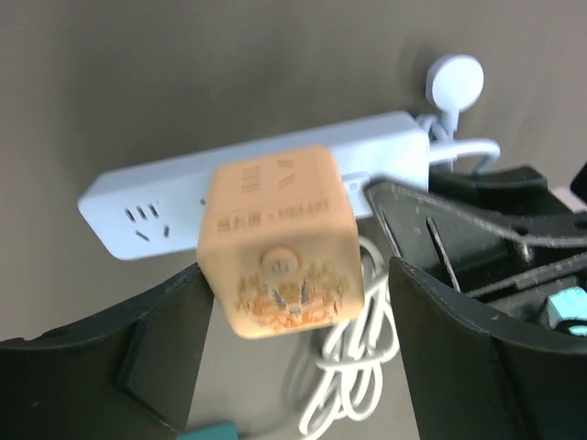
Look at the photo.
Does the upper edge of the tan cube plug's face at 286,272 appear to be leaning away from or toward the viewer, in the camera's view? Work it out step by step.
Normal (right, down, forward): [0.06, 0.47, -0.88]
Result: toward

